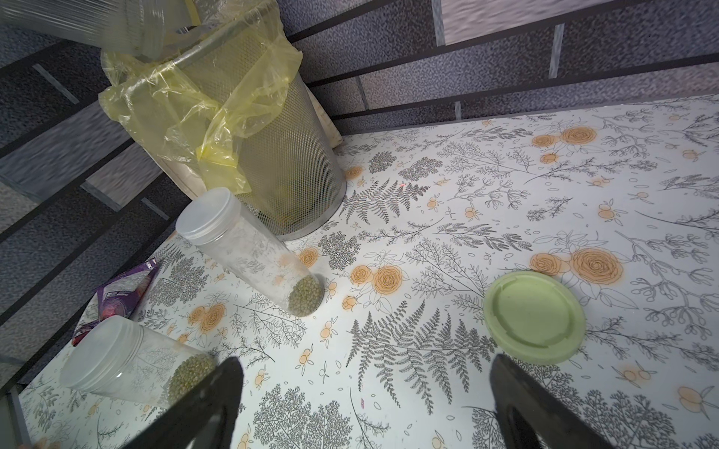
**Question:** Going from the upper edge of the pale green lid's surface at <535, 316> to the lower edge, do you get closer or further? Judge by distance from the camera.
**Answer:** Closer.

